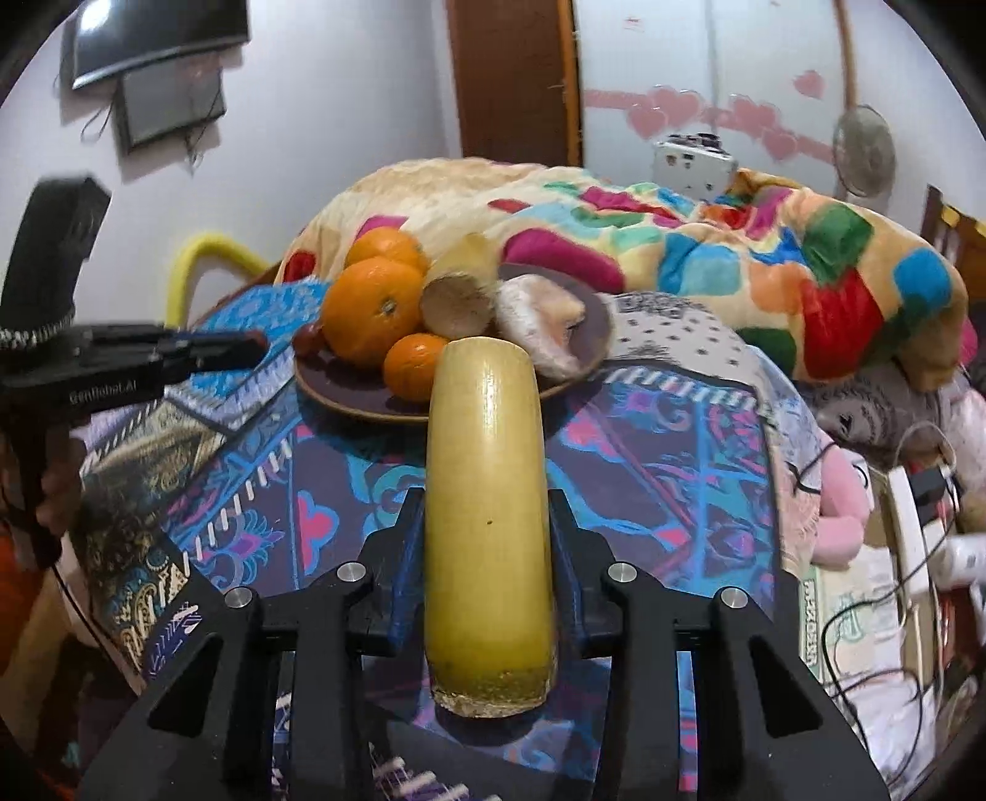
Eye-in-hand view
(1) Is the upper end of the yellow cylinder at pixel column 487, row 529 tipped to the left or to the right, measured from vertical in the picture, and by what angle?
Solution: 0°.
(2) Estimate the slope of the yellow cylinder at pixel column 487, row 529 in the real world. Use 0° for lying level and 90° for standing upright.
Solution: 17°.
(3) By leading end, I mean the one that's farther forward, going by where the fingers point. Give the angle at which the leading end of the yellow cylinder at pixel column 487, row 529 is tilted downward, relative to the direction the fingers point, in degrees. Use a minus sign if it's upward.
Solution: -44
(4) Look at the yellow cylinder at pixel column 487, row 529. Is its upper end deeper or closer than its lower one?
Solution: Deeper.
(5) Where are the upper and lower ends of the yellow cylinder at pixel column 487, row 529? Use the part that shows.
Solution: column 485, row 337 and column 488, row 717
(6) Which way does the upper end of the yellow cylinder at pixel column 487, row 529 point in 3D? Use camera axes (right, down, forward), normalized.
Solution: x=-0.02, y=-0.84, z=0.54
